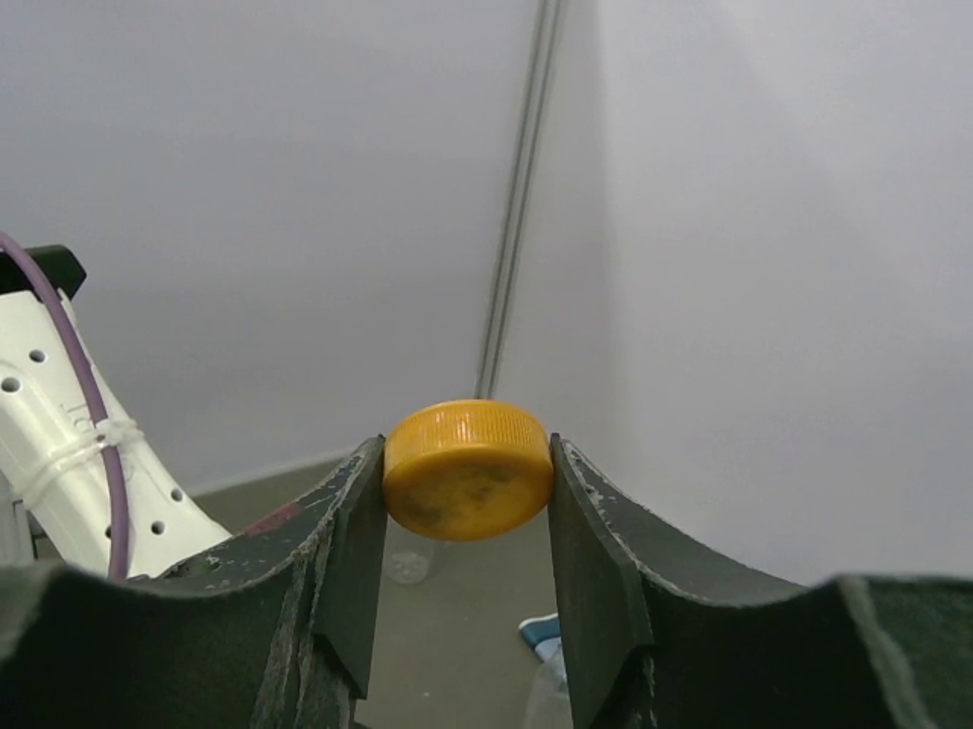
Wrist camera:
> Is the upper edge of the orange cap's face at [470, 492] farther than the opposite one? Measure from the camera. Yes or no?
no
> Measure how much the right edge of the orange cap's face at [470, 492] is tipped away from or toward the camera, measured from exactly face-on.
away from the camera by 9 degrees
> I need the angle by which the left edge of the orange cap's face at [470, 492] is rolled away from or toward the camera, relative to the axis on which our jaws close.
toward the camera by 6 degrees
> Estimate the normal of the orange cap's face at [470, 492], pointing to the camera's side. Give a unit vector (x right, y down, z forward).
[0.11, 0.67, -0.74]
